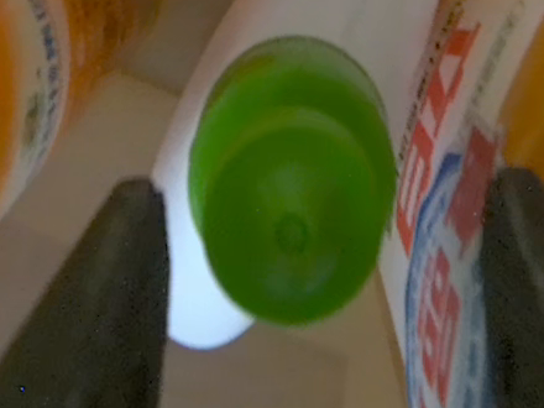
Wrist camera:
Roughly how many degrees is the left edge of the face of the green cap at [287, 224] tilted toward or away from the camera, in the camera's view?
0 degrees
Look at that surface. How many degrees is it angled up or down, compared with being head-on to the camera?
down by 24 degrees
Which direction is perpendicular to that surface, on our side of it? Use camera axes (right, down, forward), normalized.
(-0.02, 0.39, -0.92)
